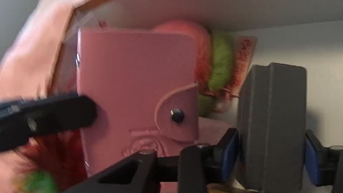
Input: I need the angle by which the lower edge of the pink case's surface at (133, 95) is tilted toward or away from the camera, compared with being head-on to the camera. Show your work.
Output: Normal (right, down, forward): x=0.22, y=0.07, z=-0.97
Result: away by 4 degrees
